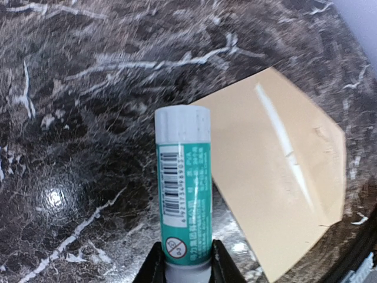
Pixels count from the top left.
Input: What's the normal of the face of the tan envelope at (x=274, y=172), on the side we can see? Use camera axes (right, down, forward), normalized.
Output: x=0.20, y=-0.16, z=-0.97
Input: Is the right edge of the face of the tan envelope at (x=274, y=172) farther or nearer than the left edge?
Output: Farther.
